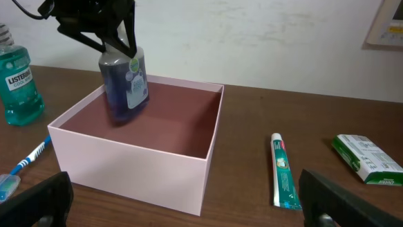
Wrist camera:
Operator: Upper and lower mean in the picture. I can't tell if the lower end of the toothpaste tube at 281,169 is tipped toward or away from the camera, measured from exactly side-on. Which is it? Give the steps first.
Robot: Ends: lower 288,210; upper 275,133
Axis, upper to lower (right, down, forward): [-0.15, 0.59, -0.79]
Result: Toward the camera
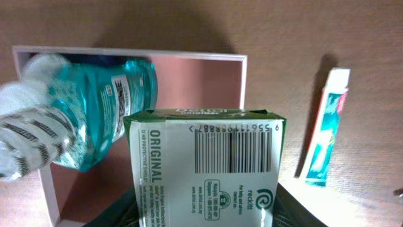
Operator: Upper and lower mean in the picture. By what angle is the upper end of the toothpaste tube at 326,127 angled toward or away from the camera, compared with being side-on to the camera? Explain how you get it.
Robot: Ends: upper 340,68; lower 311,185
Axis, lower to upper (right, down, forward): [0.02, -0.94, -0.35]
Result: 22 degrees toward the camera
